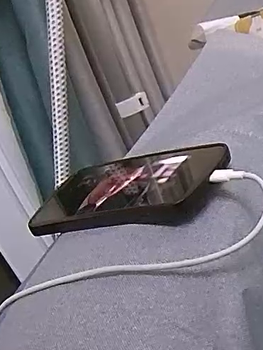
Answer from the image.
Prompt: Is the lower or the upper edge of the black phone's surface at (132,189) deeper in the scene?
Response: upper

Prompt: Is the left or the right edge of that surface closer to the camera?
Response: right

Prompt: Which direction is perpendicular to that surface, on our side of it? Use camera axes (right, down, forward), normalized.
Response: (-0.41, -0.83, -0.38)

